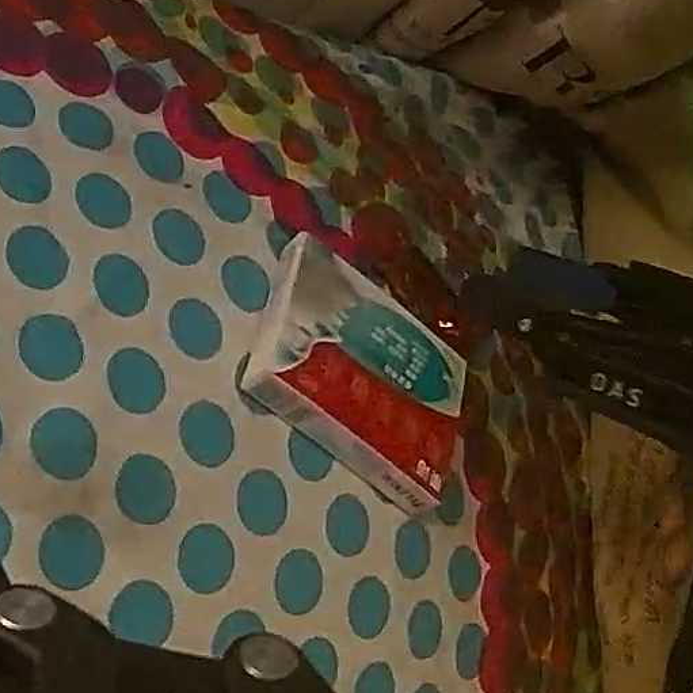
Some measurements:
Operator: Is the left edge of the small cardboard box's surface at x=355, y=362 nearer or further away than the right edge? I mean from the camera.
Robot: Nearer
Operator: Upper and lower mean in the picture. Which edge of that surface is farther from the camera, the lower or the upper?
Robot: The upper edge
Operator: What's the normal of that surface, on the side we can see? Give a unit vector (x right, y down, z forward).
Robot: [0.60, -0.30, -0.74]
